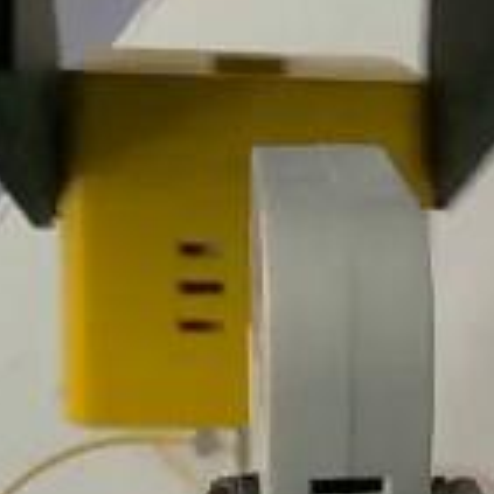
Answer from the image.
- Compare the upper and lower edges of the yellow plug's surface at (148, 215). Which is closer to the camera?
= Upper.
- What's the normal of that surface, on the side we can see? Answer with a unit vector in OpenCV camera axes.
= (0.04, 0.34, -0.94)
